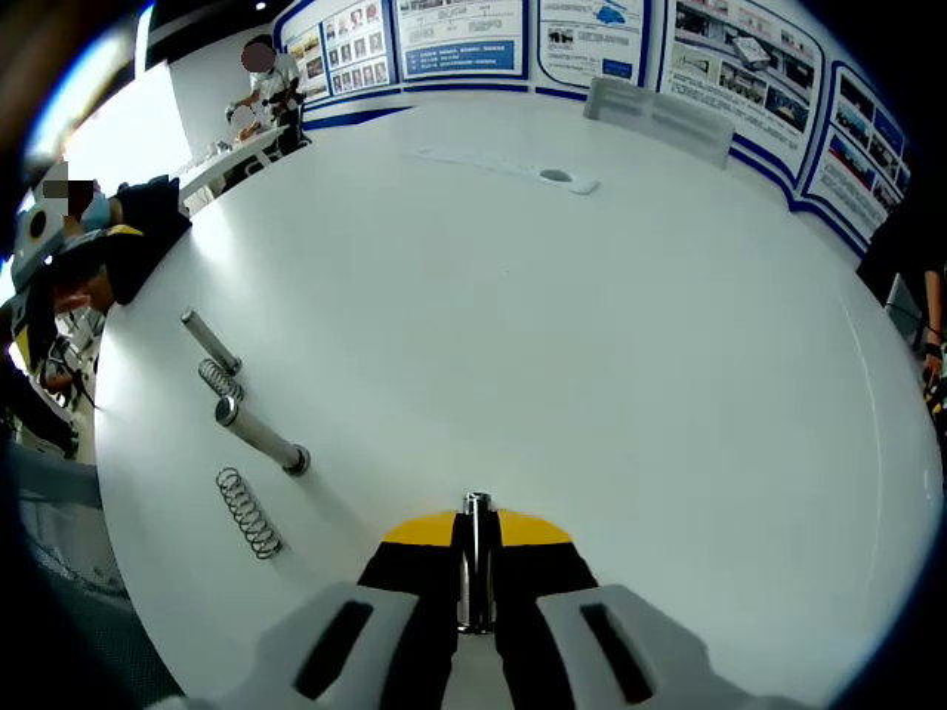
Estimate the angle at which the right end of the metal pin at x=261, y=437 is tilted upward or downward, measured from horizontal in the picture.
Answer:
36° downward.
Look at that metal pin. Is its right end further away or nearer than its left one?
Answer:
Further away.
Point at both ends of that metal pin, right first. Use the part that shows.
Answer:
x=308, y=468 and x=217, y=403
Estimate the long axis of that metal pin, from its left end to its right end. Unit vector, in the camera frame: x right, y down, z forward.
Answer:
(0.01, 0.58, 0.81)
